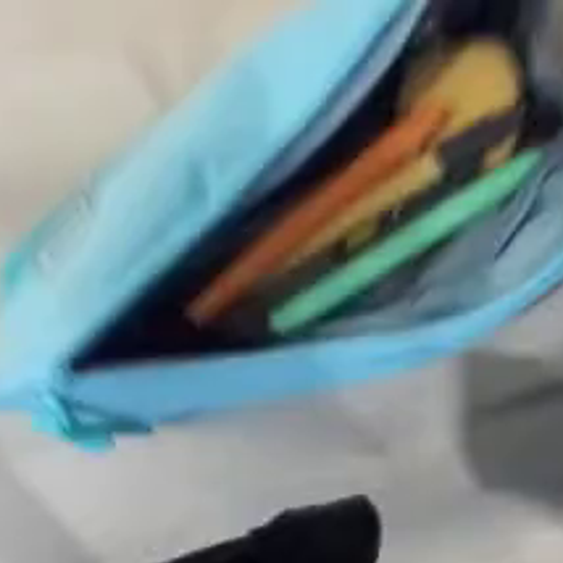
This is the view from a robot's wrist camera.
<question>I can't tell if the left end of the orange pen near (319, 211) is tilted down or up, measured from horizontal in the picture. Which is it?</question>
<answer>down</answer>
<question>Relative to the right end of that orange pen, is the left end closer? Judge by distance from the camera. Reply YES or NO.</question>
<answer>NO</answer>
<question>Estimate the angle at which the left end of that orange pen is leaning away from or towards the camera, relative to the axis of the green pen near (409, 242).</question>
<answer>3° away</answer>
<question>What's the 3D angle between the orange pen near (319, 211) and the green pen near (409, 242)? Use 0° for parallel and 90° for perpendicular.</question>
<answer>7°</answer>
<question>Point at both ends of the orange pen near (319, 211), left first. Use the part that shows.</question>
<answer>(191, 317) and (446, 106)</answer>
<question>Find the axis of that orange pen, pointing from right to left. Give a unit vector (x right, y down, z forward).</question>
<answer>x=-0.73, y=0.63, z=0.27</answer>
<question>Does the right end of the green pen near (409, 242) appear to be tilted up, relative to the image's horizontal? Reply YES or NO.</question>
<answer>YES</answer>
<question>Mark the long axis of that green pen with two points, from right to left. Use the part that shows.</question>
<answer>(544, 156) and (271, 330)</answer>
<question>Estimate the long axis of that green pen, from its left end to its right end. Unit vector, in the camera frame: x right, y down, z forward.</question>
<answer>x=0.81, y=-0.55, z=-0.22</answer>
